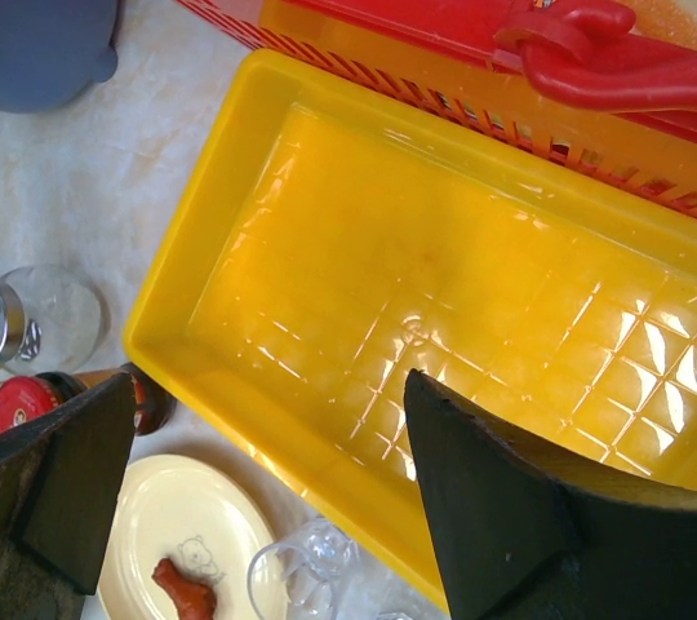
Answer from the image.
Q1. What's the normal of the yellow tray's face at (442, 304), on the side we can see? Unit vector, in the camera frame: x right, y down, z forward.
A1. [-0.33, 0.00, -0.95]

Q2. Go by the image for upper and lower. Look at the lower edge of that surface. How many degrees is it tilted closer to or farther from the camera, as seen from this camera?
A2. 1 degree closer to the camera

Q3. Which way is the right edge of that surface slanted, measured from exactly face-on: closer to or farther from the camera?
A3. closer to the camera

